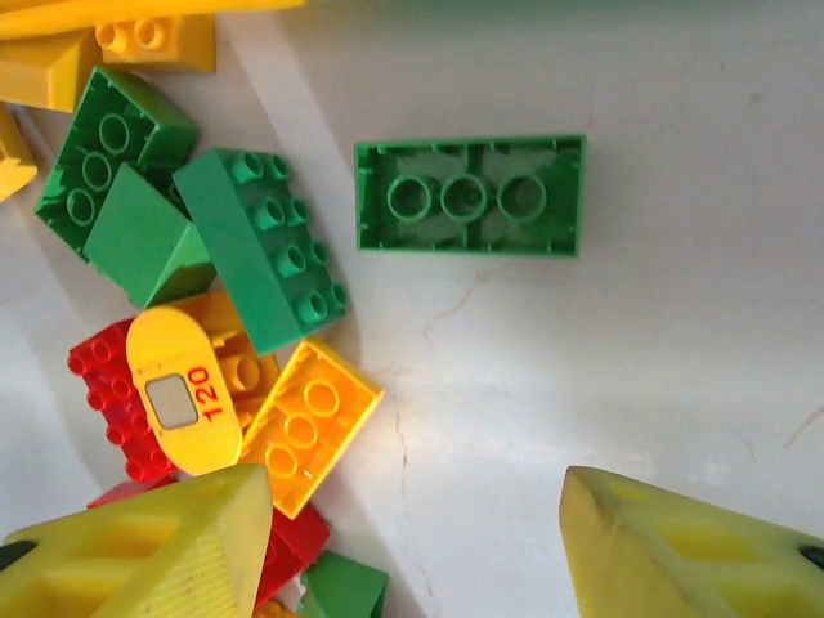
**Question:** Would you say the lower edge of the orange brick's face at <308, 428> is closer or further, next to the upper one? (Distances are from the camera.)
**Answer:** Further

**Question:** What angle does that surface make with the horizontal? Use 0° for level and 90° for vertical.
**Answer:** 4 deg

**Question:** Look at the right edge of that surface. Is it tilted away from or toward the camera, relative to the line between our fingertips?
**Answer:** Toward

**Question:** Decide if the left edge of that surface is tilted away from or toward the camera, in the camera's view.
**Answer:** Away

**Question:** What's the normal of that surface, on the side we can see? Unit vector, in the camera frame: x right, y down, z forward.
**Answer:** (-0.35, 0.15, -0.92)

